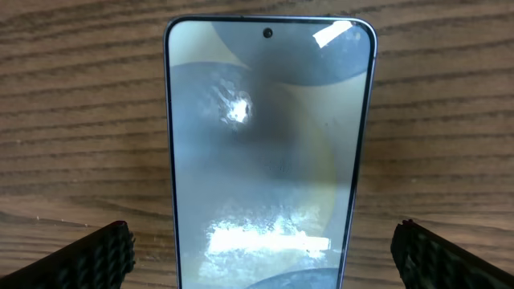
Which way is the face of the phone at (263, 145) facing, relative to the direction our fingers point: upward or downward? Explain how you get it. Normal (right, down, forward): x=-0.05, y=0.28, z=-0.96
Fingers: x=0.01, y=-0.44, z=0.90
Result: up
